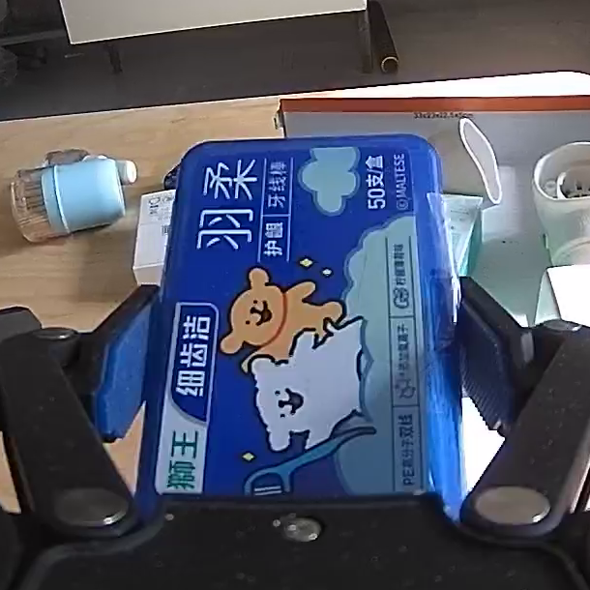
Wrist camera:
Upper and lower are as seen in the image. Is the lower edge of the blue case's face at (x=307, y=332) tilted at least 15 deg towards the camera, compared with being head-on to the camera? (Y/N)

Y

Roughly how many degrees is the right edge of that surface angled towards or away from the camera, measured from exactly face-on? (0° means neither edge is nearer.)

Towards by 4 deg

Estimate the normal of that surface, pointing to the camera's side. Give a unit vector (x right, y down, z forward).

(-0.08, -0.48, -0.87)

